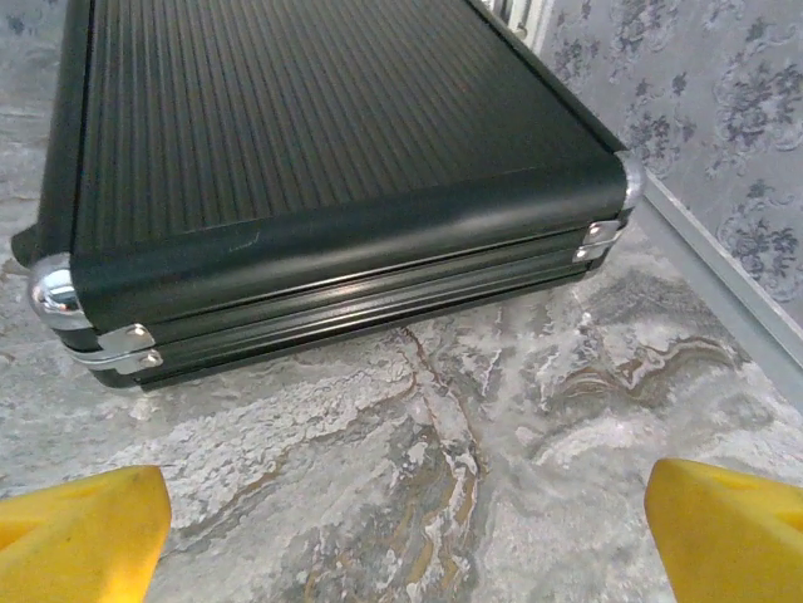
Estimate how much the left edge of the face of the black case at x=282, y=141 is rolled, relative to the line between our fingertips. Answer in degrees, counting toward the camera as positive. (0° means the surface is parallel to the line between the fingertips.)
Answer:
5
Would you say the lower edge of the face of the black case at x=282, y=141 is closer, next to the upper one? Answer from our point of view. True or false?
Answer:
True.
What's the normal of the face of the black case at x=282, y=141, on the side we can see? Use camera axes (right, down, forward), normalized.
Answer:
(0.06, -0.60, -0.80)
